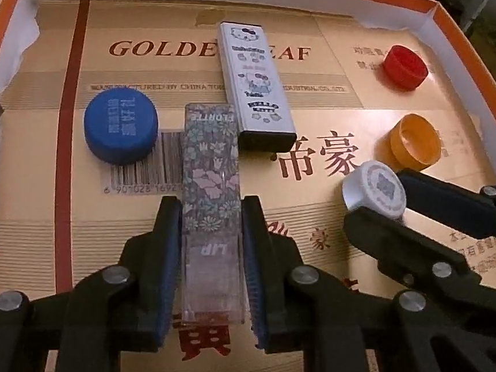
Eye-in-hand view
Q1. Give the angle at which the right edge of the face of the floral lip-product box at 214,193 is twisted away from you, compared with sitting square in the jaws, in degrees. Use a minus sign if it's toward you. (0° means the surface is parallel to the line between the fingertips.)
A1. 6

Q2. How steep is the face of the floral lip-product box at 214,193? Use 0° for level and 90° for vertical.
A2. 4 degrees

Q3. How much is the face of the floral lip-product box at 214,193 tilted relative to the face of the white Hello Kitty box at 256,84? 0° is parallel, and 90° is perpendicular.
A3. 10 degrees

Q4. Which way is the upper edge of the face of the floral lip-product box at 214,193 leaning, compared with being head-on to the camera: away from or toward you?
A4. away

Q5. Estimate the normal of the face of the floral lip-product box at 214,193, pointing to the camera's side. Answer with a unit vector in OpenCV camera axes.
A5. x=0.21, y=-0.38, z=-0.90

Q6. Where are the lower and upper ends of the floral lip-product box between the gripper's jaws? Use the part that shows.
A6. 215,324 and 210,102

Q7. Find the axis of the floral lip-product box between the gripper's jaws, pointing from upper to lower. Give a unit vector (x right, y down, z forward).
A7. x=0.07, y=0.93, z=-0.36

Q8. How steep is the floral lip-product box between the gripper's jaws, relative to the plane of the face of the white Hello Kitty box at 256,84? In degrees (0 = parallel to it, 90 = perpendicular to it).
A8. 10 degrees

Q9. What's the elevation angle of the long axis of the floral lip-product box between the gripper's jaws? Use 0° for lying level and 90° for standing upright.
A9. 3 degrees

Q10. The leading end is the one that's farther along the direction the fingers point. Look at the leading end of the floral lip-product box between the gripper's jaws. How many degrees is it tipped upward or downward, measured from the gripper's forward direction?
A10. 42 degrees up

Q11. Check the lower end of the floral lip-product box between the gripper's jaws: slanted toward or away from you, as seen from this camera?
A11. toward

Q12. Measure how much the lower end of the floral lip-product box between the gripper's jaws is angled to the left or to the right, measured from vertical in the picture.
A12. 1 degree right

